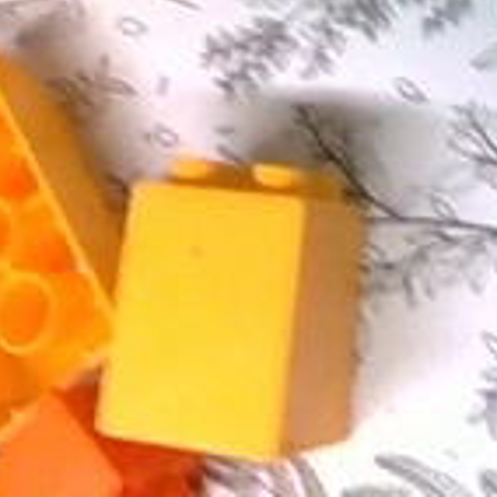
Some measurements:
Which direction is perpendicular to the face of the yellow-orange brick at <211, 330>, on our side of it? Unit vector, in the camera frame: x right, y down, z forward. [-0.38, -0.05, -0.92]
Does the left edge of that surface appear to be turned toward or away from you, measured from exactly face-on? Away
